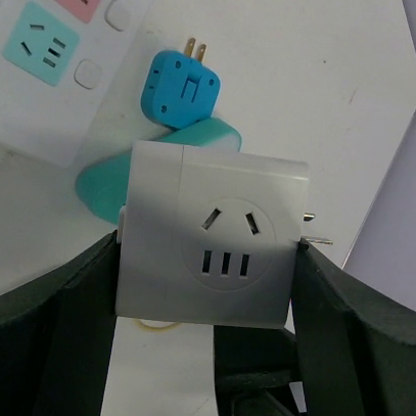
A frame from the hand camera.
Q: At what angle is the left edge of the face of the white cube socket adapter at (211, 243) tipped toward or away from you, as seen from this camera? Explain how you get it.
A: Normal (right, down, forward): (0.08, 0.18, -0.98)
Result: 5 degrees toward me
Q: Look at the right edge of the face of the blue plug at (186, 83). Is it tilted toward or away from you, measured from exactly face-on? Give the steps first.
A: Normal (right, down, forward): (0.67, 0.30, -0.68)
Result: away from me
